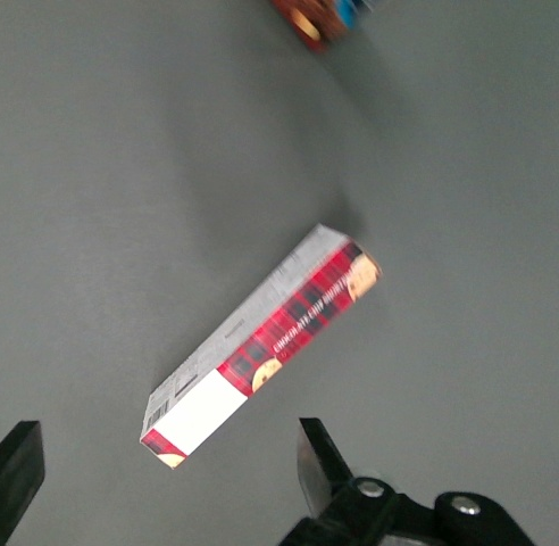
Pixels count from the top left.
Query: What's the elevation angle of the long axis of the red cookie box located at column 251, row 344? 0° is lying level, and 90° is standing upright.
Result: 2 degrees
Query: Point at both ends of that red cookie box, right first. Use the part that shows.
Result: column 357, row 244 and column 144, row 445
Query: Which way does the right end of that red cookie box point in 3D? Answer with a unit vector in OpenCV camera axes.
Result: x=0.71, y=-0.70, z=0.02
